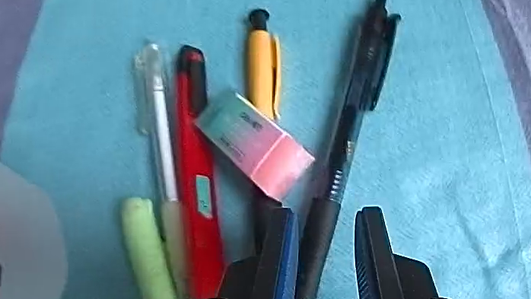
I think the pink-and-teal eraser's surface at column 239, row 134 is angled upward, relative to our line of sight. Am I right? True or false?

True

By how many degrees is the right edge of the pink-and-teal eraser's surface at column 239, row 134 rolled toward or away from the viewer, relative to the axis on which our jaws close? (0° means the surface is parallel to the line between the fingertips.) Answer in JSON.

{"direction": "toward", "degrees": 27}

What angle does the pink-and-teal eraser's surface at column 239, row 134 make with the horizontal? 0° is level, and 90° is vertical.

16 degrees

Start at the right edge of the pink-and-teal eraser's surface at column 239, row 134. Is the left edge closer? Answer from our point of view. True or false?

False

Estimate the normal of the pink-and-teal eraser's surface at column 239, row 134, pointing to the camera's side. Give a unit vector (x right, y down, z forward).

x=-0.55, y=-0.35, z=-0.76

